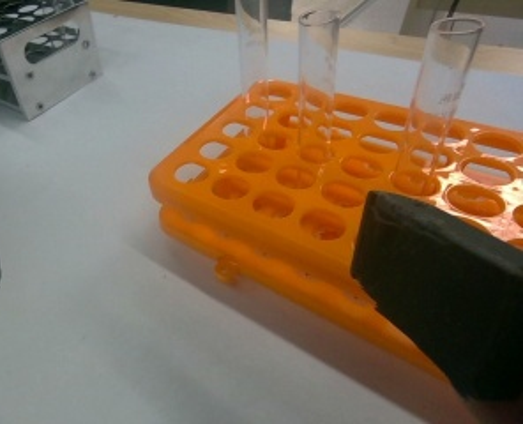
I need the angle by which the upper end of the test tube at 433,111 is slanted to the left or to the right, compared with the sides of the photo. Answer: Right by 15°
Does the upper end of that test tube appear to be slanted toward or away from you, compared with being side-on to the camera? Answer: Toward
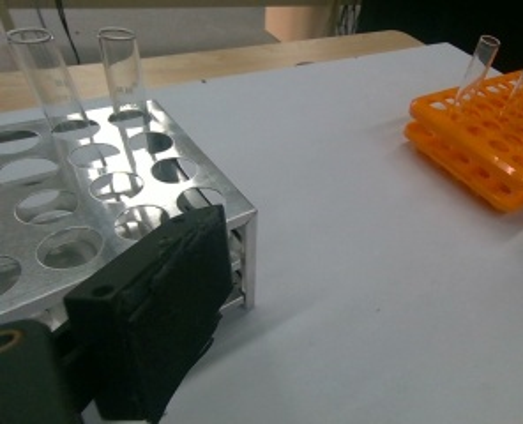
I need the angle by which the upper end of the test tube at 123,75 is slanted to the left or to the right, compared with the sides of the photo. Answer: Left by 10°
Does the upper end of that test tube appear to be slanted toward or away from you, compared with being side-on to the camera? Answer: Toward
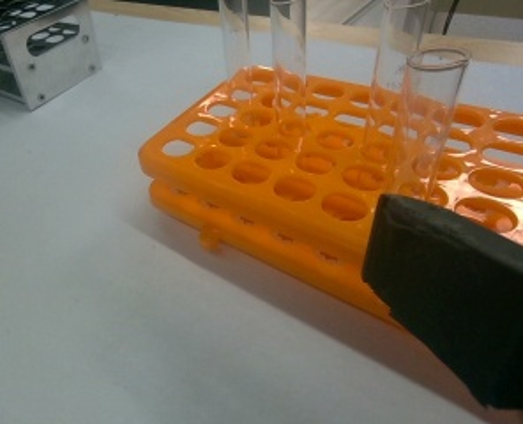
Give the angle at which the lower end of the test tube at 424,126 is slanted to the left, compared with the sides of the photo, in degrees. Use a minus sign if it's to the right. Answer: 12
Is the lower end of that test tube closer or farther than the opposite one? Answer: Farther
